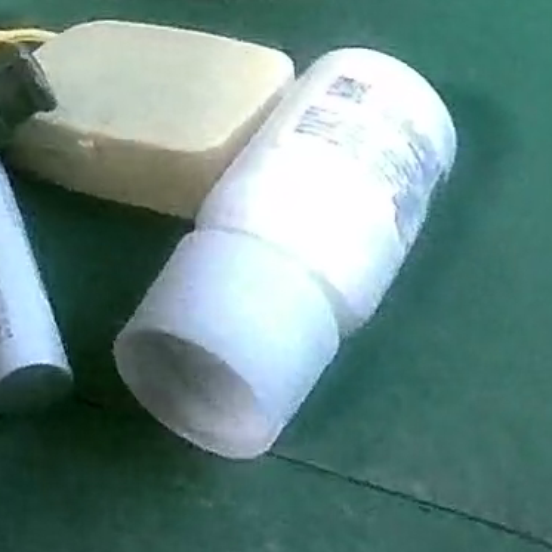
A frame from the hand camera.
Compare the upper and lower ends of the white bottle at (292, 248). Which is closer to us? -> The lower end.
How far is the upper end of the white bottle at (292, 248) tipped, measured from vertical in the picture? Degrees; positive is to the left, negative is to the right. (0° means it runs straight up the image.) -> -32
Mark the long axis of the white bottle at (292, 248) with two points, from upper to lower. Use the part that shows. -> (402, 62) and (174, 432)
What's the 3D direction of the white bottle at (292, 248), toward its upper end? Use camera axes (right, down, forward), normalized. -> [0.47, -0.72, 0.52]
